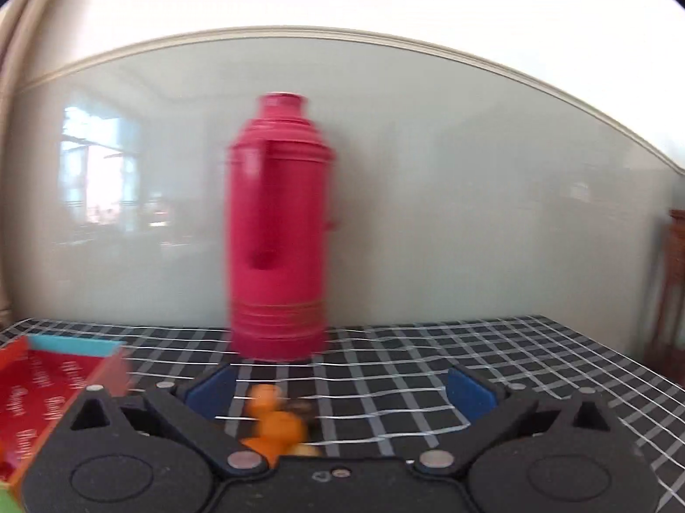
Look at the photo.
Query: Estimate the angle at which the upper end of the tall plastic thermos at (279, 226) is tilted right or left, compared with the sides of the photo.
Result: 1° right.
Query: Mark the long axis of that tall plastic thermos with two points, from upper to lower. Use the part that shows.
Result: (285, 92) and (280, 361)
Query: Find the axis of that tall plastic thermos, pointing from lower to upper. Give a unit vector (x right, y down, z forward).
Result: x=0.04, y=-0.99, z=-0.16
